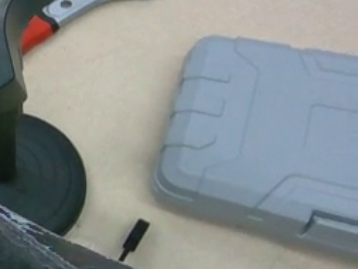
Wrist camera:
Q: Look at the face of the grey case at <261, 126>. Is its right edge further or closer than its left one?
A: Further
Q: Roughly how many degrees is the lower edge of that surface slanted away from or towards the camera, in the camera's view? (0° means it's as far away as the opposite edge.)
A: Towards by 27°
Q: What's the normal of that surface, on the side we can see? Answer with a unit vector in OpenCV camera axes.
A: x=0.18, y=-0.44, z=-0.88
